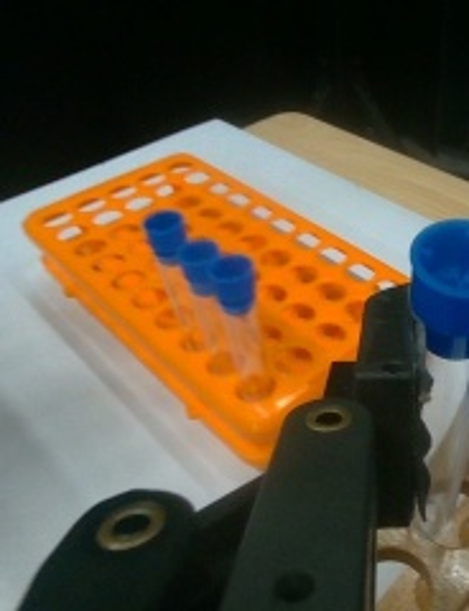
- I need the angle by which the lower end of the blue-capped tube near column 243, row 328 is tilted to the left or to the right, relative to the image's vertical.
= right by 11 deg
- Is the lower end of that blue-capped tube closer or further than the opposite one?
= further
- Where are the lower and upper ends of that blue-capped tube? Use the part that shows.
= column 257, row 400 and column 229, row 255
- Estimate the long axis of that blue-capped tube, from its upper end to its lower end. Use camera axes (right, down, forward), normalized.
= [0.13, 0.69, 0.71]
